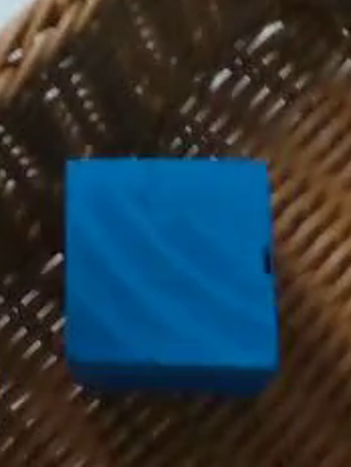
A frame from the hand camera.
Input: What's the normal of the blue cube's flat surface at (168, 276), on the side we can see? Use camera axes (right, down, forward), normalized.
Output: [0.02, -0.18, -0.98]
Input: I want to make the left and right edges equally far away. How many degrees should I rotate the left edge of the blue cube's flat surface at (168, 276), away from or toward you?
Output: Turn it away from me by 1°
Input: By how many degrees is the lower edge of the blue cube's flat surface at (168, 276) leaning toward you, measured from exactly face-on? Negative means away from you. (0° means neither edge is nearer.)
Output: 9
